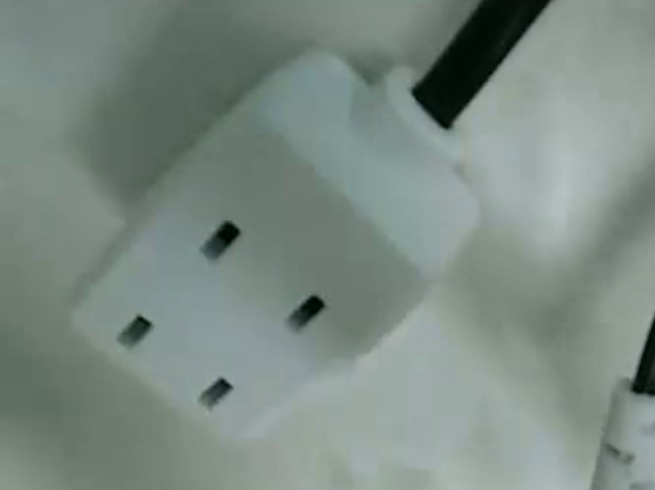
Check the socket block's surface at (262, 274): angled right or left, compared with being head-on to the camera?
Left.
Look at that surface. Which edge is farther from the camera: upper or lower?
Lower.
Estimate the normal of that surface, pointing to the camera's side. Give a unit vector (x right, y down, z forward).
[-0.42, 0.35, -0.84]
